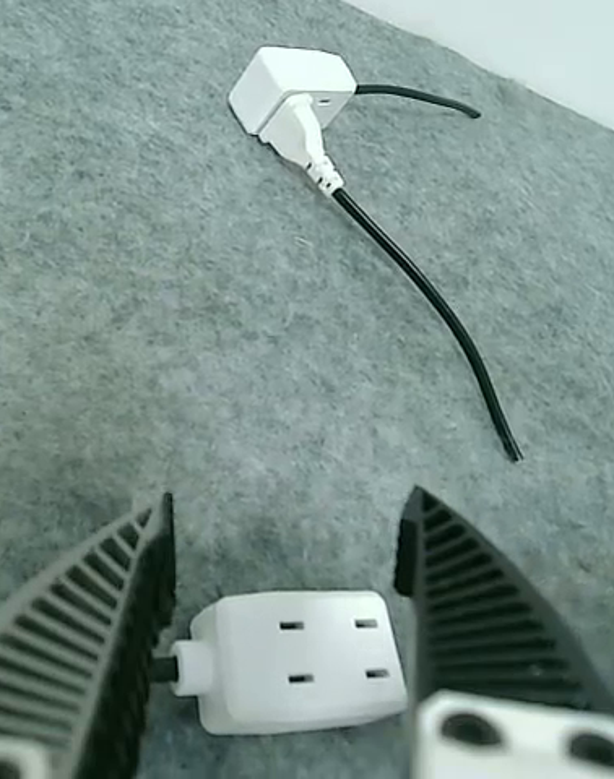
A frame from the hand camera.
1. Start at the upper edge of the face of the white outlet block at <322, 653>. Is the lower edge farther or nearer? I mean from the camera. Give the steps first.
Normal (right, down, forward): (0.52, -0.50, -0.69)
Result: nearer
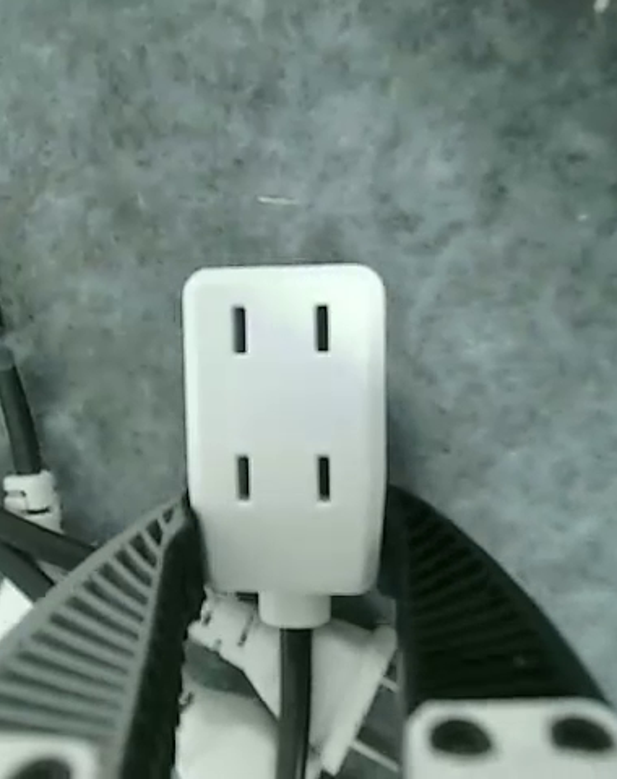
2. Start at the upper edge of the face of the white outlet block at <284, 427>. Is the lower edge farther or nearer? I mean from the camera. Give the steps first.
Normal (right, down, forward): (-0.13, 0.13, -0.98)
Result: farther
